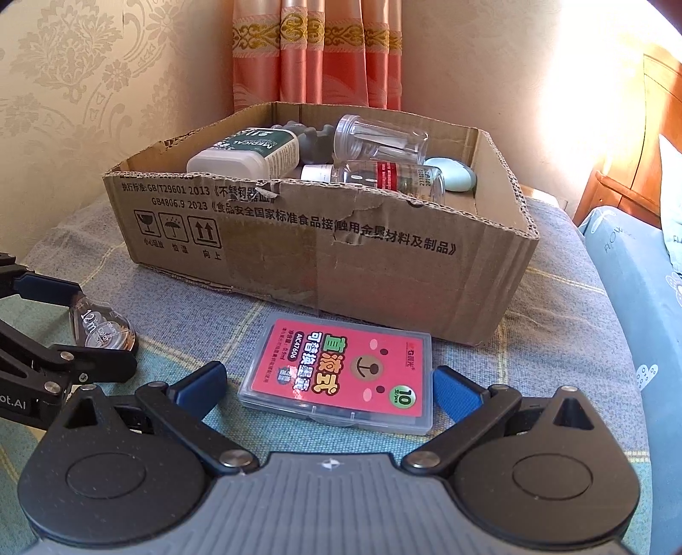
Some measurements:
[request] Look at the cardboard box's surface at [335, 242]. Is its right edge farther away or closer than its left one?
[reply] Closer.
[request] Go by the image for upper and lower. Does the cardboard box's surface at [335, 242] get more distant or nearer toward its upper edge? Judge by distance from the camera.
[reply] Nearer.
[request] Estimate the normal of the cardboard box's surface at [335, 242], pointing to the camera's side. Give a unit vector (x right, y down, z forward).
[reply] [-0.27, 0.61, -0.74]
